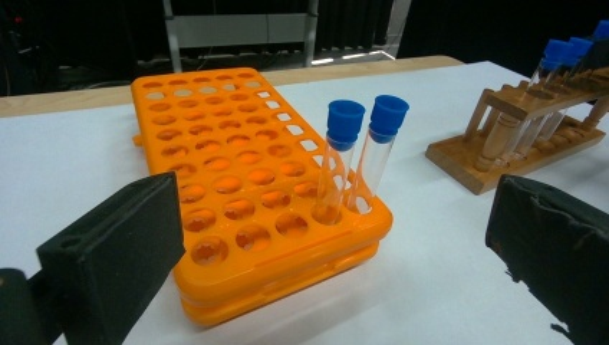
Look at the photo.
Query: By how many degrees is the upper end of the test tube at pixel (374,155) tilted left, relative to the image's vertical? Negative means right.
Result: -18
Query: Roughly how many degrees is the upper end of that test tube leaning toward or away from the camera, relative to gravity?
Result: 2 deg toward
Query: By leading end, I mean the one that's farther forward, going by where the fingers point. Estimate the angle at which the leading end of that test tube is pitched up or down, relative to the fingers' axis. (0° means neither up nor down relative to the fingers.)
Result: 66 deg down
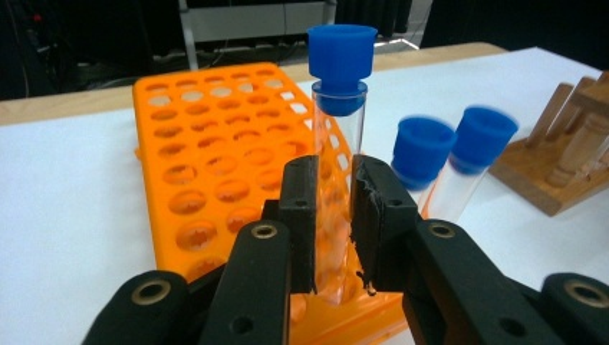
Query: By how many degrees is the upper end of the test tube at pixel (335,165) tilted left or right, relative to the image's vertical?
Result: 3 deg right
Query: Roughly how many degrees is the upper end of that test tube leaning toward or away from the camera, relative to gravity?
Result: 10 deg away
